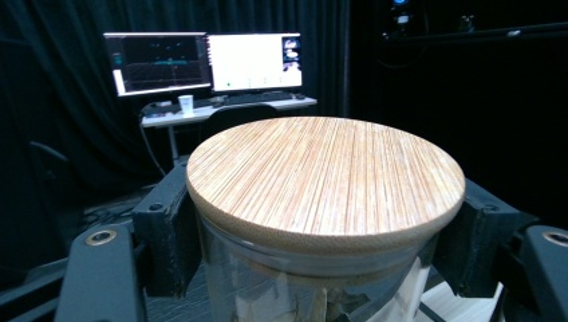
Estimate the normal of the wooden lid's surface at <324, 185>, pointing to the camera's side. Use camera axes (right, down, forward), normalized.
(0.01, -0.90, -0.45)

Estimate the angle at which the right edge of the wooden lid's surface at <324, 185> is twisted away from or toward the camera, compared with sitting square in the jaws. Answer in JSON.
{"direction": "away", "degrees": 1}

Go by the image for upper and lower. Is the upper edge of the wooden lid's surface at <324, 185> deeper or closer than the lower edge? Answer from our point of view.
deeper

